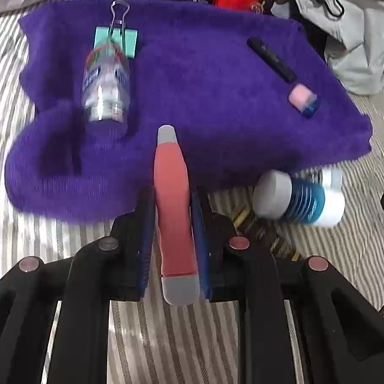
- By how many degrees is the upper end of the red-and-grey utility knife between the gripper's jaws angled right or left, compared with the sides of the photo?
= Left by 6 degrees.
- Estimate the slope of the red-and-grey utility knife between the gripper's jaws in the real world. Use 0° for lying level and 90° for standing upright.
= 8 degrees.
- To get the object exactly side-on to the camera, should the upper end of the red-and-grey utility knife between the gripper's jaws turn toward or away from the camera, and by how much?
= Turn it toward the camera by 8 degrees.
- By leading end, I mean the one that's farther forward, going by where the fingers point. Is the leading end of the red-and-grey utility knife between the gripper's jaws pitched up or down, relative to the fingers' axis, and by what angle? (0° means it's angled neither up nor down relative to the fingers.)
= Up by 48 degrees.
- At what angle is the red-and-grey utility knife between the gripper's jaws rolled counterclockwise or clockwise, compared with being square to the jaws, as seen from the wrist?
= Counterclockwise by 8 degrees.
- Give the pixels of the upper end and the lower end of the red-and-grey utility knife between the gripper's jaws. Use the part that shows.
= (165,125) and (184,305)
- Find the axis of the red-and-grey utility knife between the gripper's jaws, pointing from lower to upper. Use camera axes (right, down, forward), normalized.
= [-0.12, -0.97, 0.21]
